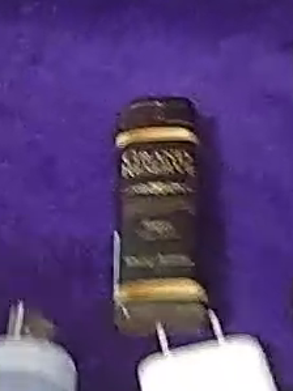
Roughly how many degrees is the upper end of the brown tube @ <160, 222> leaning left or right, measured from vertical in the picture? 0 degrees
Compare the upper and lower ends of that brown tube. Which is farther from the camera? Upper
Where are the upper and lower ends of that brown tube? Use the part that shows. <159, 97> and <159, 348>
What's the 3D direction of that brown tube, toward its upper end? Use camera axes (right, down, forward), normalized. (0.01, -0.73, 0.68)
